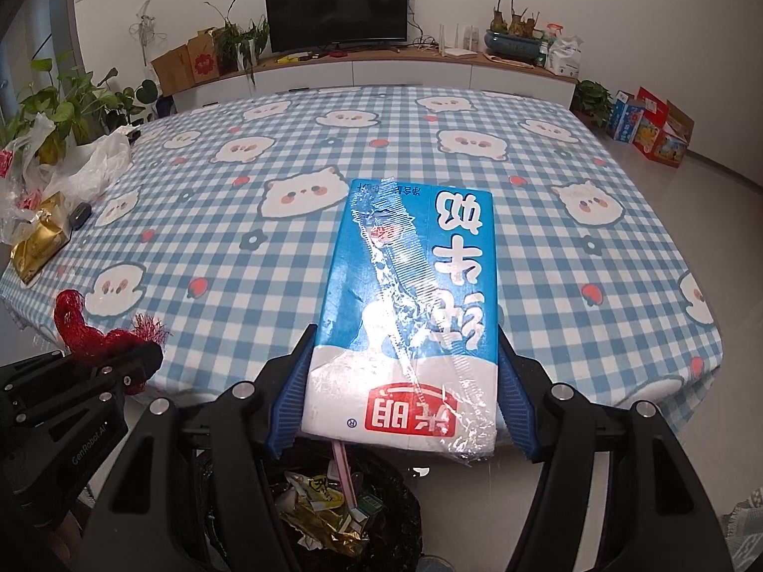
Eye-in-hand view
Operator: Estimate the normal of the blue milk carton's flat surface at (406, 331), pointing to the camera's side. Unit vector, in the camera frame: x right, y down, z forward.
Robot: (-0.05, -0.39, -0.92)
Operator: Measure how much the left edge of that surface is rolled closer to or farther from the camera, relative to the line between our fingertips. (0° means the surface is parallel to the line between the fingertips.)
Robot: 1 deg closer
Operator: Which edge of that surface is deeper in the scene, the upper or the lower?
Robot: upper
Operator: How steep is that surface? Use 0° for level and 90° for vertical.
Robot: 12 deg
